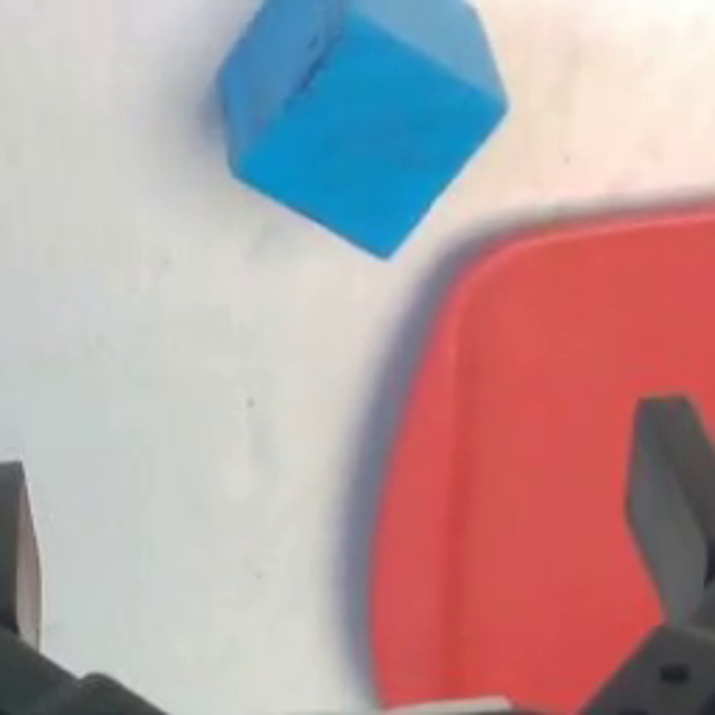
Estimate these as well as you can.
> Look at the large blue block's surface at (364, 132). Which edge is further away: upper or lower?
the lower edge
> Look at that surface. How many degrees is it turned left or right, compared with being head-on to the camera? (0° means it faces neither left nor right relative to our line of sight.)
right by 8 deg
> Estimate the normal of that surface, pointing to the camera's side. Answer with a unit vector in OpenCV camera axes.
(0.12, 0.60, -0.79)
